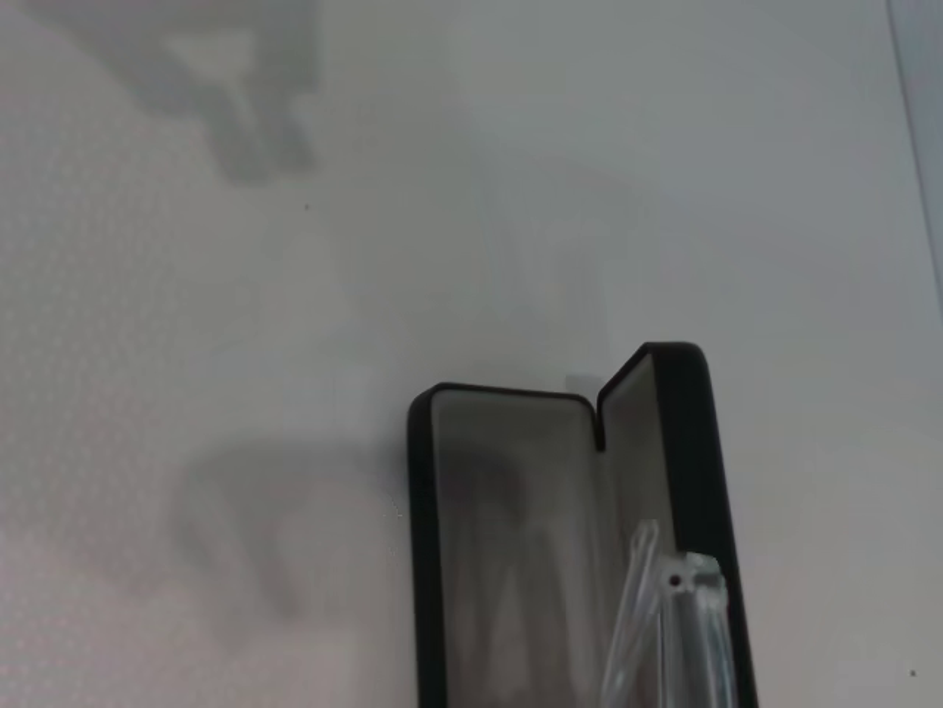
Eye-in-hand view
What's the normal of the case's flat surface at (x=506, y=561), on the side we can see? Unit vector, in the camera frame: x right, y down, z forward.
[0.45, -0.25, -0.86]
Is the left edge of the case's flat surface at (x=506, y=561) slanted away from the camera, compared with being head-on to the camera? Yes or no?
no
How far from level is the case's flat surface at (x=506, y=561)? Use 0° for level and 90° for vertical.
3°
